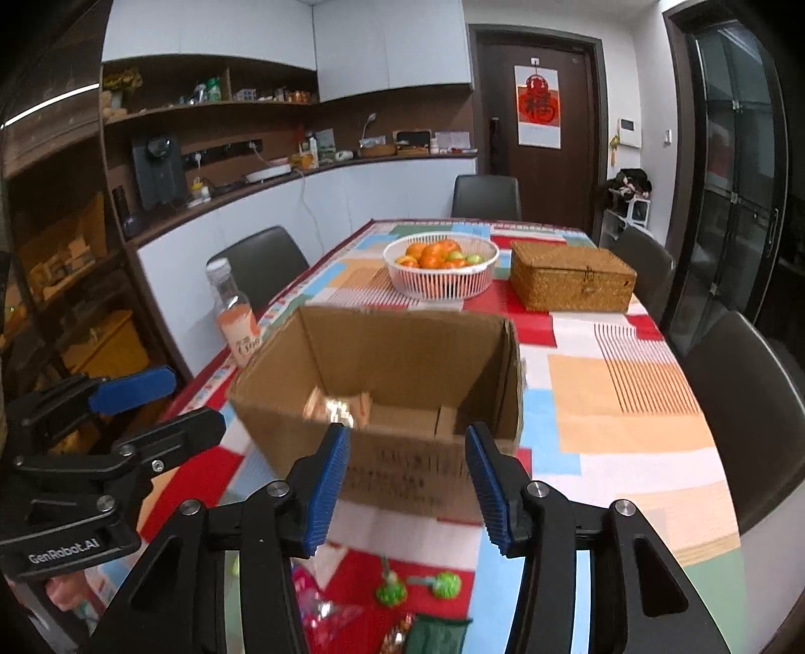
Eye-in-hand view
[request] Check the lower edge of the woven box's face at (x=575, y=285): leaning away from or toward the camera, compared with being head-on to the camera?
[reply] away
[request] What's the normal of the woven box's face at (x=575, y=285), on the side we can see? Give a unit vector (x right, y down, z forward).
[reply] x=-0.09, y=0.51, z=-0.85
